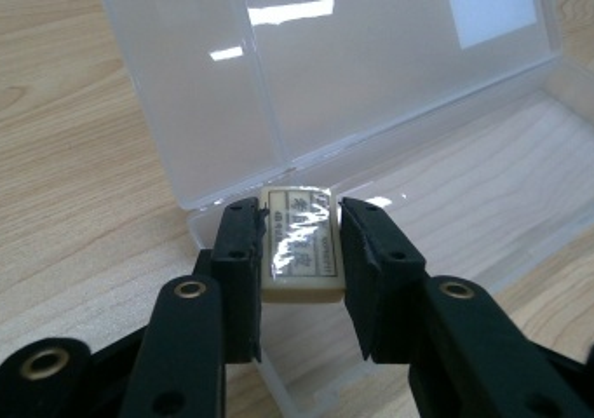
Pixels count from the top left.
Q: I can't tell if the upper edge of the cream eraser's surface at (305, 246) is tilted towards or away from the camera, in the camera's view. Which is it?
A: away
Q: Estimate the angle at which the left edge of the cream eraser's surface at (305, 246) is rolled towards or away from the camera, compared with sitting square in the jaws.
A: 4 degrees towards
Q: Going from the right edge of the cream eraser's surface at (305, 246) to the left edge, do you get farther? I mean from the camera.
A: nope
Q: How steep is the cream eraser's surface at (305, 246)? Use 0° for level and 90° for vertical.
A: 2 degrees
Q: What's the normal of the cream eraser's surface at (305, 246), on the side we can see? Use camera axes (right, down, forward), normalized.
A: x=0.13, y=-0.58, z=-0.81
